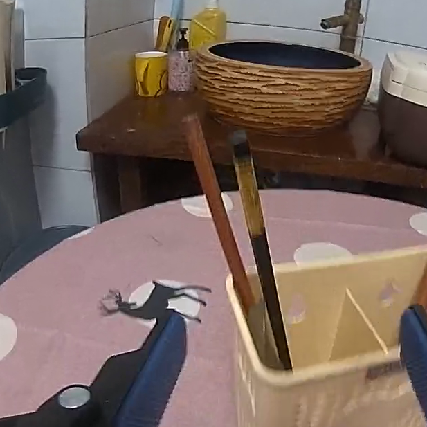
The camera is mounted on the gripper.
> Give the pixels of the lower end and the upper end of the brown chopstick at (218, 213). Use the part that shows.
(251, 311) and (189, 114)
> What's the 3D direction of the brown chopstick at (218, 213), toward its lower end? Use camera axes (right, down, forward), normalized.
x=0.29, y=0.92, z=0.27
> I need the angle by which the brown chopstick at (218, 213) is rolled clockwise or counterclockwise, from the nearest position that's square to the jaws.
Counterclockwise by 14°.
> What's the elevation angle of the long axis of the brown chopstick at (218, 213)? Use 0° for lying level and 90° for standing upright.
67°.
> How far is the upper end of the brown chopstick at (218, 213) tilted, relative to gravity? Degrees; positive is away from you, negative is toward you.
14
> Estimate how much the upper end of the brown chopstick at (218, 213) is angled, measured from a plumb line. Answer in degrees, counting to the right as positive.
-19
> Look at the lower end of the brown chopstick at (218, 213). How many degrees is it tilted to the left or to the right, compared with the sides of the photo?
To the right by 18°.
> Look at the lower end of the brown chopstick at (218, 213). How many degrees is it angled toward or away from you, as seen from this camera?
Away from me by 17°.
